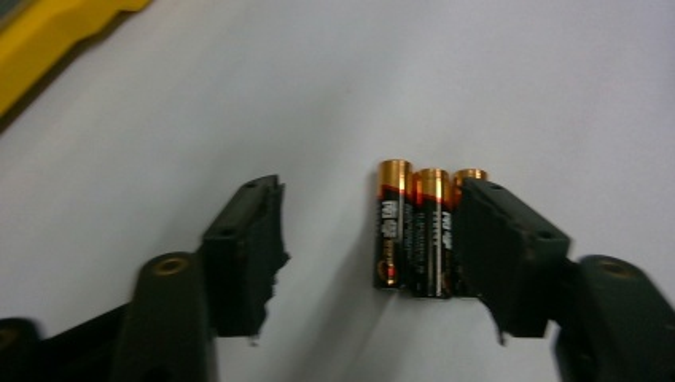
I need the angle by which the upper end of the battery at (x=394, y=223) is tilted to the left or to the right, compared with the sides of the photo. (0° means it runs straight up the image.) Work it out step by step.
Ends: upper (x=396, y=159); lower (x=390, y=289)
Result: Right by 3 degrees
